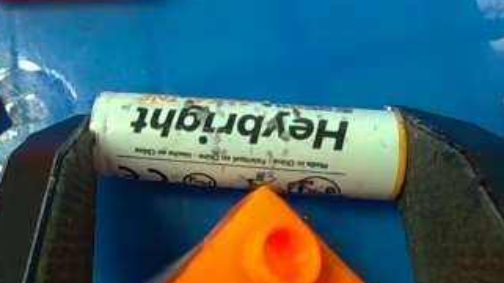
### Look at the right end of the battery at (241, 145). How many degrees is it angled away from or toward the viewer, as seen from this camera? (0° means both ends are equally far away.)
4 degrees away from the viewer

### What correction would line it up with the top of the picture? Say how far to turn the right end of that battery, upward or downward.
Turn it 7 degrees upward

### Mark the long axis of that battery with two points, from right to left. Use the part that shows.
(405, 164) and (90, 127)

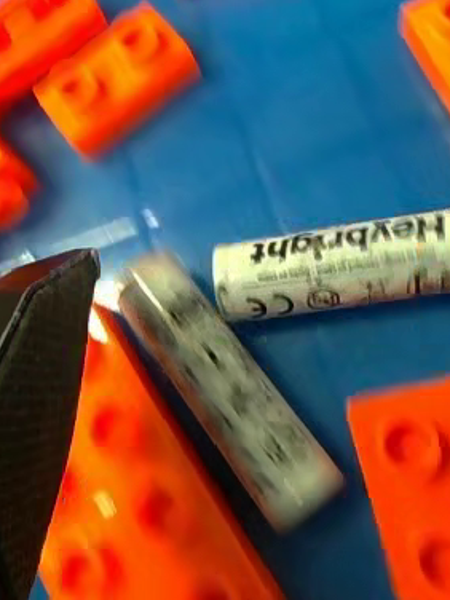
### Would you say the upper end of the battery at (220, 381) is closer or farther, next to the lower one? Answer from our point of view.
Farther

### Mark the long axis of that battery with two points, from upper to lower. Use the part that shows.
(133, 262) and (315, 510)

